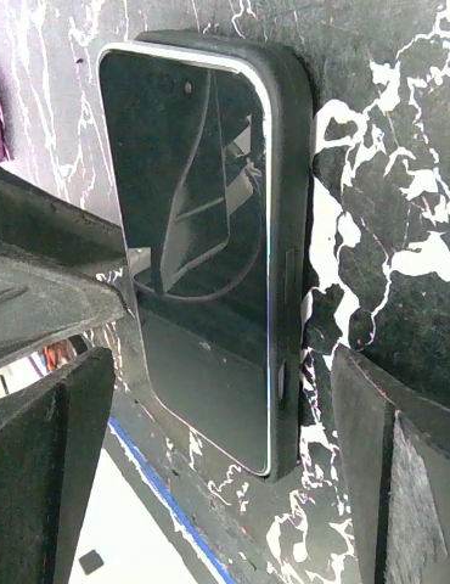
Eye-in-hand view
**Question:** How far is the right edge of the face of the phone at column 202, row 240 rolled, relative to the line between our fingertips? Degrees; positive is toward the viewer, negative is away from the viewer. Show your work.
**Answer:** Normal (right, down, forward): (-0.75, 0.38, -0.53)
Line between the fingertips: (1.00, -0.01, -0.03)
Result: 48

